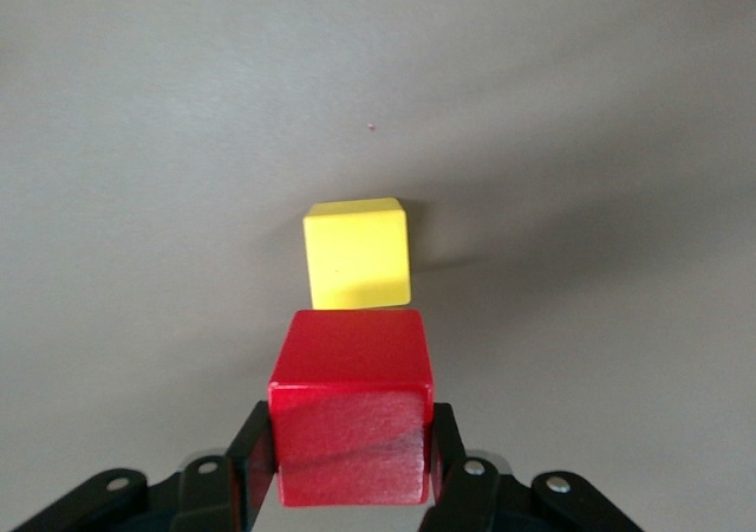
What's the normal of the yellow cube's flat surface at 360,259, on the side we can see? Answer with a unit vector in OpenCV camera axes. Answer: x=0.07, y=0.27, z=-0.96
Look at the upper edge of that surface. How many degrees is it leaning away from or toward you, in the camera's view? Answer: Toward me by 15°
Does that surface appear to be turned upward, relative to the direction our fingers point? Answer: No
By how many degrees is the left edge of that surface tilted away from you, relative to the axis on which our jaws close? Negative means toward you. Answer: -4
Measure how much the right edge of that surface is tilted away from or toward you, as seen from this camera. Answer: Away from me by 2°
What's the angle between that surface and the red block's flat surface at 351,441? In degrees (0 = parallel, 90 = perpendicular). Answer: 5°
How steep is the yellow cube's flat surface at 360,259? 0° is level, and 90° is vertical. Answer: 0°
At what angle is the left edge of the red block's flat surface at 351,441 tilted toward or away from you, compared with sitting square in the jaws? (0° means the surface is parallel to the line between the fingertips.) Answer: 0°
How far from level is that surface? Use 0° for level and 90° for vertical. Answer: 4°
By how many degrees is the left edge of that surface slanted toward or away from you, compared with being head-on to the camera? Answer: Away from me by 4°
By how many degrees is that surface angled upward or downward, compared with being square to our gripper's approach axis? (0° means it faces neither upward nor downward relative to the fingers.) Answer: Downward by 10°
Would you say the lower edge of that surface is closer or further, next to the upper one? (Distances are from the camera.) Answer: Further
